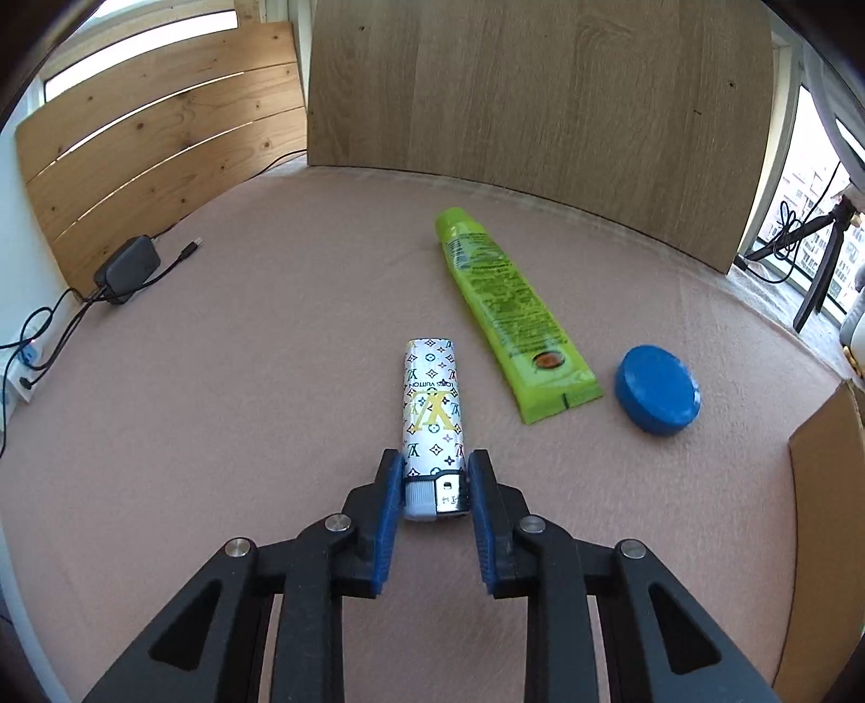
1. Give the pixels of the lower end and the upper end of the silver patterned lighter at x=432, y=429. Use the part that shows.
x=437, y=520 and x=426, y=338
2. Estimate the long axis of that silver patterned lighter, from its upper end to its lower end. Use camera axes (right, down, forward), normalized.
x=0.05, y=0.73, z=-0.69
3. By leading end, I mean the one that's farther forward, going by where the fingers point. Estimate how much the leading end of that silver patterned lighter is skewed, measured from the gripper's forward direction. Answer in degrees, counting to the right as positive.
-4
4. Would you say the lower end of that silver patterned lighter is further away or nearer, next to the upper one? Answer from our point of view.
Nearer.
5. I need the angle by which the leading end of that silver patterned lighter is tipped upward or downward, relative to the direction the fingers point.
Up by 36 degrees.
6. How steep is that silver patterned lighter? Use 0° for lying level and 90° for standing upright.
1 degree.
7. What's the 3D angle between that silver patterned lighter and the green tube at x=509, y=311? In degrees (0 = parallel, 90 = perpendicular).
16 degrees.
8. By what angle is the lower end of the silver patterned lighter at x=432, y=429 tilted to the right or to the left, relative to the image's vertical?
Right by 3 degrees.
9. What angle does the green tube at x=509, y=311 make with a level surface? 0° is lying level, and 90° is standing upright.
7 degrees.
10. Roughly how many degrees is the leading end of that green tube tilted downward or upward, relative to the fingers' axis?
Up by 44 degrees.
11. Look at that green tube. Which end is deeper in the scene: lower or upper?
Upper.
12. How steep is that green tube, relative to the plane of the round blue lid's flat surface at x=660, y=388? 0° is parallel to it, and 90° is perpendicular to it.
6 degrees.
